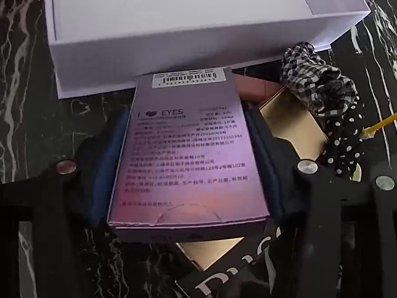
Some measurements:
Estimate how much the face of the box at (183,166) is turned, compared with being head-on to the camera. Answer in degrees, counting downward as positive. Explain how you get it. Normal (right, down, forward): x=-0.04, y=-0.68, z=-0.74
Result: -39
